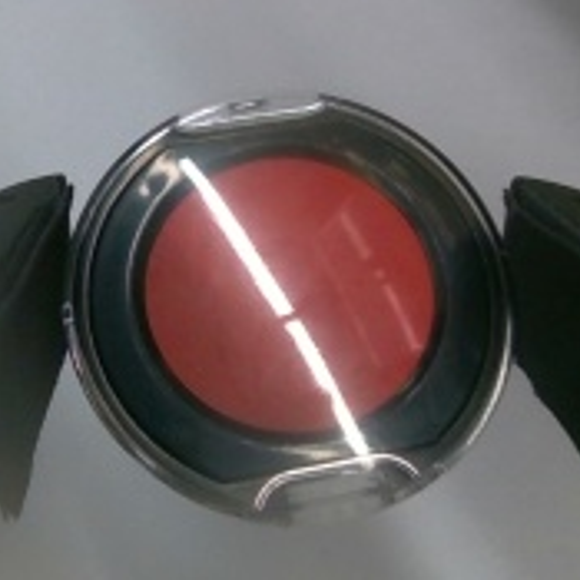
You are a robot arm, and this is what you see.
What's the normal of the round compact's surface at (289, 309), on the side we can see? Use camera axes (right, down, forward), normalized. [0.08, -0.07, -0.99]
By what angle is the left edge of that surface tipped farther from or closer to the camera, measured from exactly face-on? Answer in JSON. {"direction": "closer", "degrees": 5}
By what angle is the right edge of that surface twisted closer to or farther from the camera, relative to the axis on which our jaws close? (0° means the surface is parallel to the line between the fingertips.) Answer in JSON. {"direction": "closer", "degrees": 1}
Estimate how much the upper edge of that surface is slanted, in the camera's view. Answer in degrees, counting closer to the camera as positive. -2
